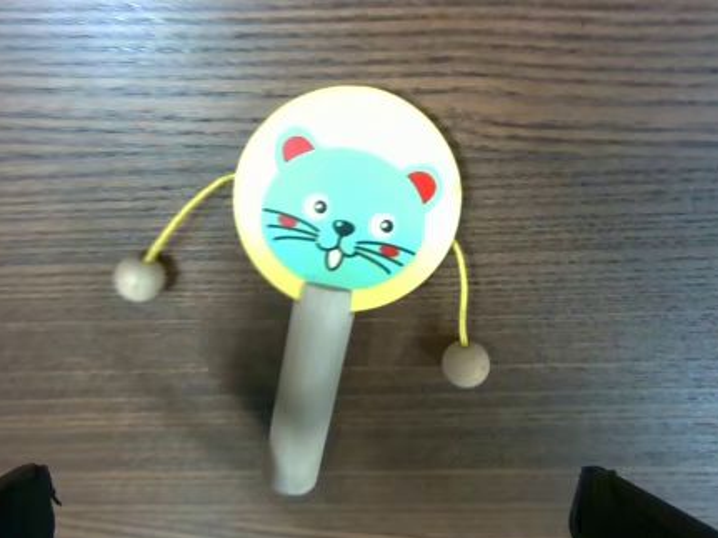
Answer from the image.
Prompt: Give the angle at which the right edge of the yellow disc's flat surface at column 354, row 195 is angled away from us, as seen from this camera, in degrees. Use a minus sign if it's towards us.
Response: -1

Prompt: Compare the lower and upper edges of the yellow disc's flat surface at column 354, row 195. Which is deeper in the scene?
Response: the lower edge

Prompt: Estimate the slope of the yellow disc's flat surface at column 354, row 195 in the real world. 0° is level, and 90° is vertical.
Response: 4°

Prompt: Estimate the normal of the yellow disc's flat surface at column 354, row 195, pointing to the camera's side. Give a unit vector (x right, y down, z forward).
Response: [-0.02, 0.28, -0.96]

